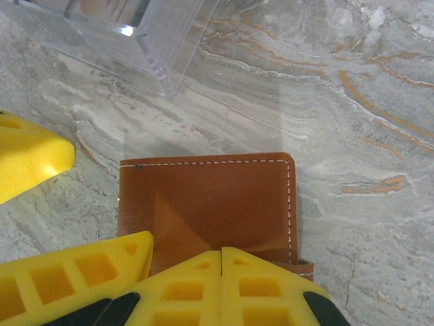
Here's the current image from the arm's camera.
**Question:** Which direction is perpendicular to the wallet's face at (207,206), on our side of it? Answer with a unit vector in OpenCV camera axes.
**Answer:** x=-0.27, y=-0.08, z=-0.96

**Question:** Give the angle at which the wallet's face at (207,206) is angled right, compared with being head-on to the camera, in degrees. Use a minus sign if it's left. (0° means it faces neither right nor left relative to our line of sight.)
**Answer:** -18

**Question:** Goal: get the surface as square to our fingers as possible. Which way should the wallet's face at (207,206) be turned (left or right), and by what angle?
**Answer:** turn it 17 deg right

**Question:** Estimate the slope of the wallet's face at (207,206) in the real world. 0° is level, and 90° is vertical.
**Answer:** 2 deg

